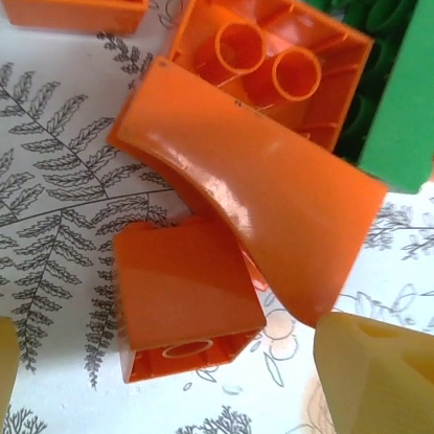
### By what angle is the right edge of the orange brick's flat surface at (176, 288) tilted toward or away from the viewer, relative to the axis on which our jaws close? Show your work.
Normal (right, down, forward): x=0.21, y=-0.52, z=-0.83
Line between the fingertips: x=0.99, y=-0.02, z=0.13
Result: away by 7°

